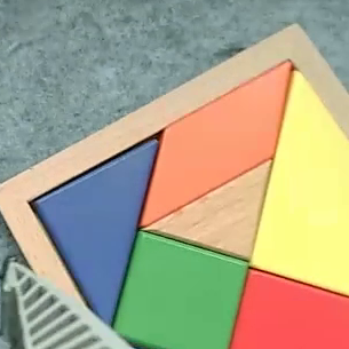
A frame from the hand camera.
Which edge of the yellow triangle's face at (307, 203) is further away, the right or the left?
The right edge.
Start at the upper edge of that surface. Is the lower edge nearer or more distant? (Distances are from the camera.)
Nearer.
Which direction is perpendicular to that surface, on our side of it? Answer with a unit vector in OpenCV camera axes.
[0.27, -0.20, -0.94]
